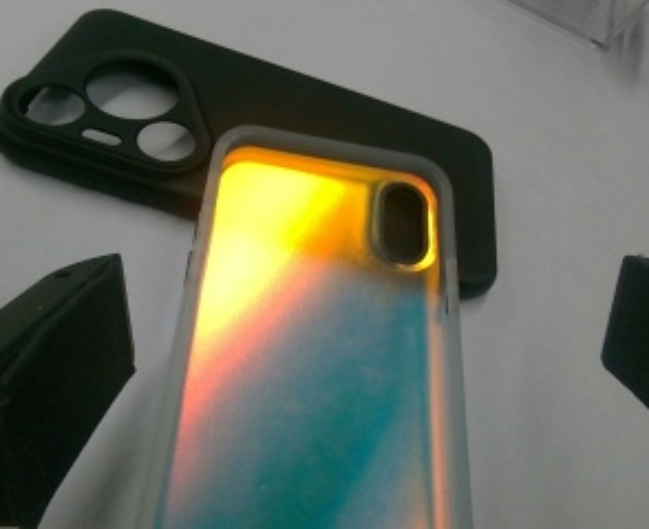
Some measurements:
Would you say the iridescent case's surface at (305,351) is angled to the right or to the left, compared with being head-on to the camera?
To the right
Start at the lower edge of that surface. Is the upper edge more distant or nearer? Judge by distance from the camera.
More distant
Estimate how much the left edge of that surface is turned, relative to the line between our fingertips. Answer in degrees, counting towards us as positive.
12
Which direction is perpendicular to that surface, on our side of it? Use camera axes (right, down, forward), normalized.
(0.23, -0.45, -0.86)
